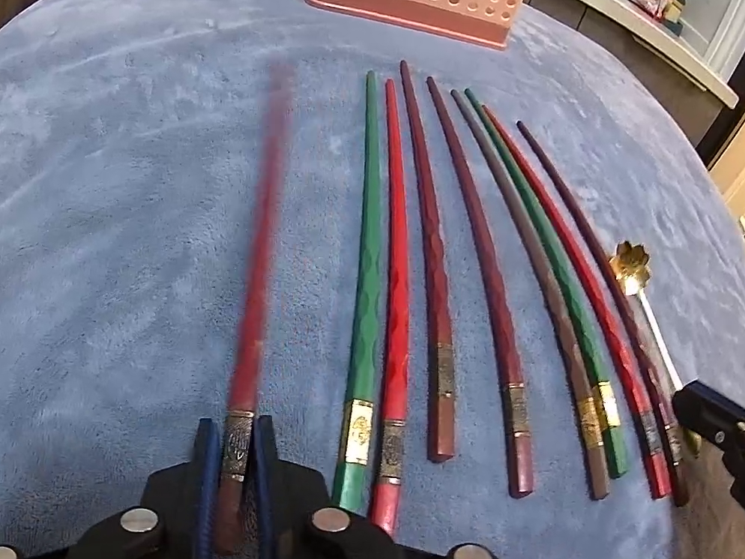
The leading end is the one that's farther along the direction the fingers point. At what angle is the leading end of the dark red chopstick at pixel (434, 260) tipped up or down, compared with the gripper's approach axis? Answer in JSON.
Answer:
{"direction": "up", "degrees": 43}
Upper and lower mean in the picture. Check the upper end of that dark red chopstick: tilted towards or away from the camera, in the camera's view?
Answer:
Away.
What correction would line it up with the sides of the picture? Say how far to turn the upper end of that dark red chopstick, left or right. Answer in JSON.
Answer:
{"turn": "right", "degrees": 5}
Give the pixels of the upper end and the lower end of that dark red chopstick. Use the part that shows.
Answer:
(402, 61) and (440, 461)
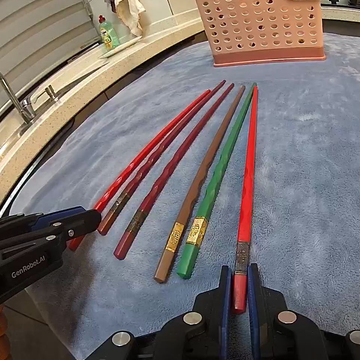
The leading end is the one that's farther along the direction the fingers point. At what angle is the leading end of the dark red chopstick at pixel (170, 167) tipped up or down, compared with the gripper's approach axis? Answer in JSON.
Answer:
{"direction": "up", "degrees": 44}
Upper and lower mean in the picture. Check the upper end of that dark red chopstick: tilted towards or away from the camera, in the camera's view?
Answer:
Away.
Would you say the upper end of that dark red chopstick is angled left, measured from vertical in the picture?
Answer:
No.
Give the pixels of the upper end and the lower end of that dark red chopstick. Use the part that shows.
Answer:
(233, 83) and (117, 258)
